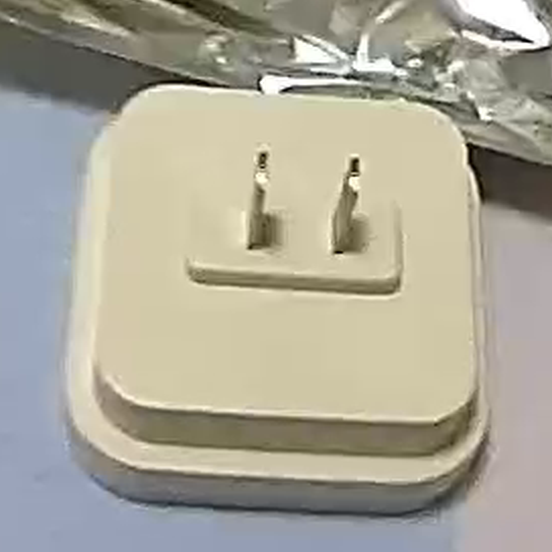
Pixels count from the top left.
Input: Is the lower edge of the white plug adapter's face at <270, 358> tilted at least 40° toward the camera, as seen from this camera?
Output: no
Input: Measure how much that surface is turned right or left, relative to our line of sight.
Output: 6° right
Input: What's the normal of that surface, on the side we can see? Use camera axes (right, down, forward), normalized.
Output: (0.10, -0.40, -0.91)
